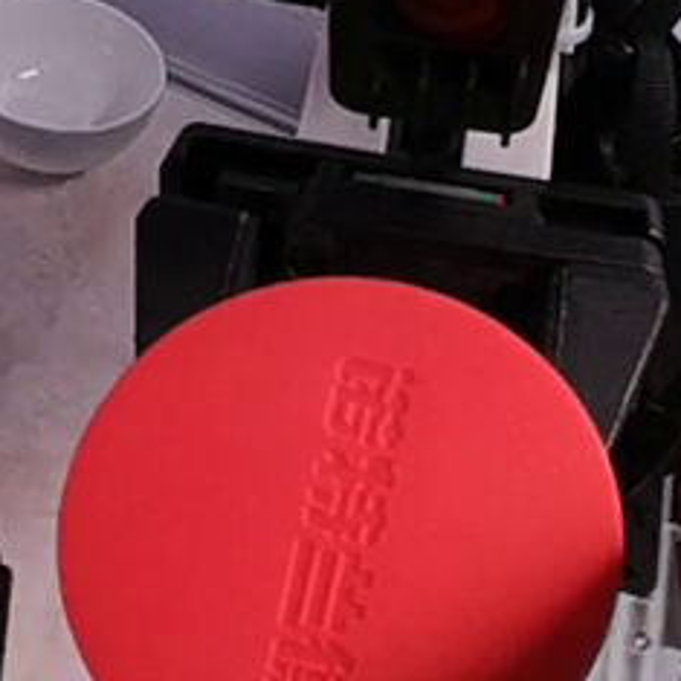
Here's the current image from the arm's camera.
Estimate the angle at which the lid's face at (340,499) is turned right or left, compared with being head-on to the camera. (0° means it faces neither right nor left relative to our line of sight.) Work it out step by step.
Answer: Normal (right, down, forward): (-0.02, -0.21, -0.98)
Result: Left by 1°
